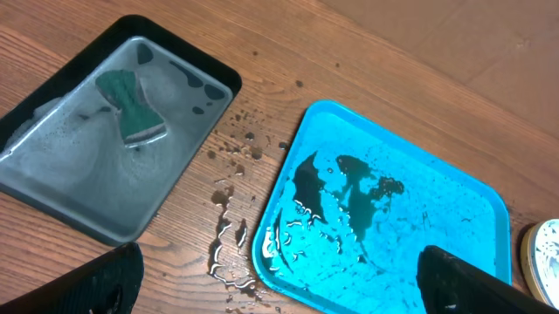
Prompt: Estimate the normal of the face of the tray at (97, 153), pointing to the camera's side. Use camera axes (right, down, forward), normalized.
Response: [0.31, -0.36, -0.88]

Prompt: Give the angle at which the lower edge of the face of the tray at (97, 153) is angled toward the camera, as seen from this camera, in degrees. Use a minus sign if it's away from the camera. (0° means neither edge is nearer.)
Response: 22

